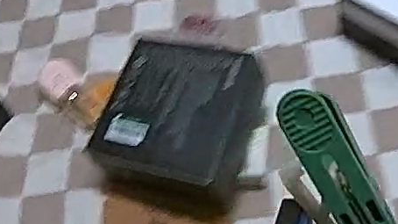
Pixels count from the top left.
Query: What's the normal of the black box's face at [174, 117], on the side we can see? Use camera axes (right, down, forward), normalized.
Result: [-0.30, -0.50, -0.81]
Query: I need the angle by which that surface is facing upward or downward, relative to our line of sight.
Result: Up by 32°
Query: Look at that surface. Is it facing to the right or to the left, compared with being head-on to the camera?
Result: Left
